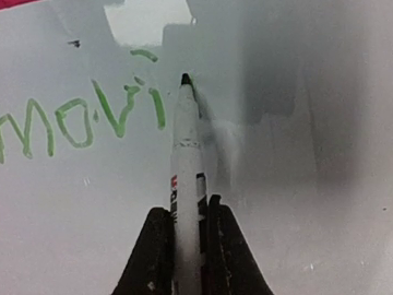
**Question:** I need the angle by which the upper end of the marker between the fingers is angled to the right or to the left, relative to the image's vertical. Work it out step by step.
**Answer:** Ends: upper column 185, row 73; lower column 192, row 294
Result: 2 degrees to the left

